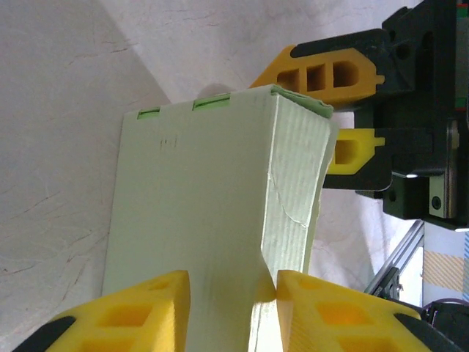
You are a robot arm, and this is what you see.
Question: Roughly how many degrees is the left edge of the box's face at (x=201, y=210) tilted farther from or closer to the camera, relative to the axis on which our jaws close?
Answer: 43° farther.

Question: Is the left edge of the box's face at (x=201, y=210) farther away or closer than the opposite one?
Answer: Farther away.

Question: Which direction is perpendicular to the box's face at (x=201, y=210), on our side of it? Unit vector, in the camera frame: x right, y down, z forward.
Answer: x=-0.67, y=-0.11, z=-0.73

